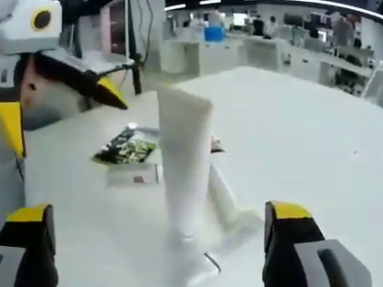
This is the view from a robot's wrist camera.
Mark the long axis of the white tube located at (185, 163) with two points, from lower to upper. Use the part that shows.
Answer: (185, 239) and (183, 87)
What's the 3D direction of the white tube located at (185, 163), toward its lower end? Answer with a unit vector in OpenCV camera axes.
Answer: [0.01, 0.86, 0.50]
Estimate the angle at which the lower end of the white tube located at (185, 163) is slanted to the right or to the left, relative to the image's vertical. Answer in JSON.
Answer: {"direction": "right", "degrees": 1}
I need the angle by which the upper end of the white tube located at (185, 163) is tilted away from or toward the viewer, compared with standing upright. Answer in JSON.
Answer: {"direction": "away", "degrees": 3}
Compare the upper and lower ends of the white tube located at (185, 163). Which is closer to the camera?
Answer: Upper.
